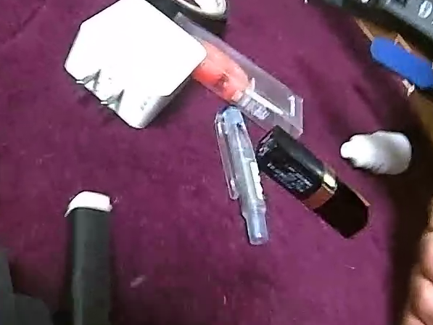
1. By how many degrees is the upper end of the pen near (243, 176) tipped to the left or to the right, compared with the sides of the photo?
to the left by 16°
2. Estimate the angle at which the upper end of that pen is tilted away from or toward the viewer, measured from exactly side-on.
away from the viewer by 28°
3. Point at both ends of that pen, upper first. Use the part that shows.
(222, 108) and (260, 244)
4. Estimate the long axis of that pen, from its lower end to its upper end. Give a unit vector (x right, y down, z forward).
(-0.24, -0.83, 0.50)
